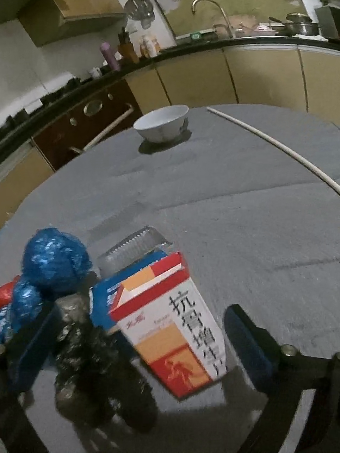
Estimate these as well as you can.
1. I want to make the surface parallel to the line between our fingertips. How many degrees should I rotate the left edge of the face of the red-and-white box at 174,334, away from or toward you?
Turn it away from me by 3°
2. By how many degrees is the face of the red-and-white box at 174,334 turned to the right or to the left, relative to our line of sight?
To the right by 13°
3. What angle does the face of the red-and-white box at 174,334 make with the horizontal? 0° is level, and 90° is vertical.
50°
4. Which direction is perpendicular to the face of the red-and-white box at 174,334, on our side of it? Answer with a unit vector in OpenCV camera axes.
[0.19, -0.04, -0.98]
